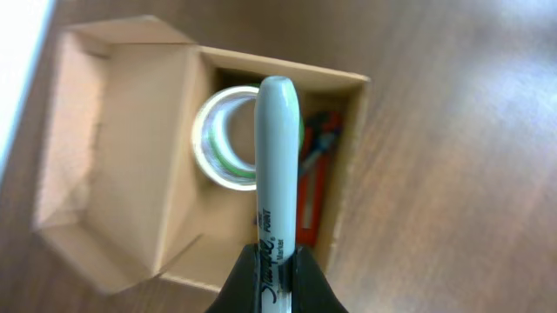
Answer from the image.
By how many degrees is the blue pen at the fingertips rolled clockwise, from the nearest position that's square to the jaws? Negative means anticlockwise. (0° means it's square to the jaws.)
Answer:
0
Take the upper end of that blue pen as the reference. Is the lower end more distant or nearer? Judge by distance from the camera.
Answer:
More distant.
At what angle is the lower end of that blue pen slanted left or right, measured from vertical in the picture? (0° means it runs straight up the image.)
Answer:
Left by 1 deg.
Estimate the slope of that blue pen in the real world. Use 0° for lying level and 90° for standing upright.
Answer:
14 deg.
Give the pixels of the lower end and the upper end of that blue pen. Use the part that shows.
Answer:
(275, 312) and (277, 76)
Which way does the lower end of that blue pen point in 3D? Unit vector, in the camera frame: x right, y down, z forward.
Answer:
[-0.01, 0.95, 0.30]
